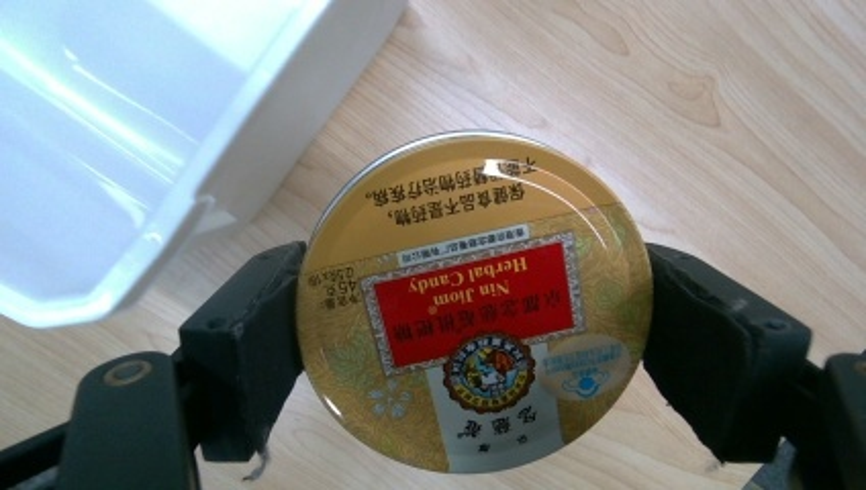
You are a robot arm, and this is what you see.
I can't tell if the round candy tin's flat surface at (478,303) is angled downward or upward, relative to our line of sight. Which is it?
downward
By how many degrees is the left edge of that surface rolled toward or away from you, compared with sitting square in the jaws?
toward me by 3°
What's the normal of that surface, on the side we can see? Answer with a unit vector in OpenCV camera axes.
x=0.05, y=0.18, z=-0.98
